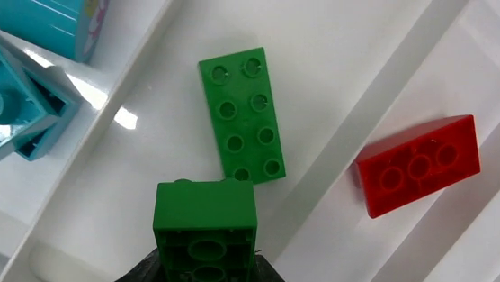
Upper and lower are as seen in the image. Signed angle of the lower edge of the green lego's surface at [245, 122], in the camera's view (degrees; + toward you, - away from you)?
-1
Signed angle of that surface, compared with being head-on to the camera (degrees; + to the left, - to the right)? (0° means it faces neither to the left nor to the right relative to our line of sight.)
-9
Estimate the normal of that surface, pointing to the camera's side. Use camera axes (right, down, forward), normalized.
x=0.17, y=0.07, z=-0.98
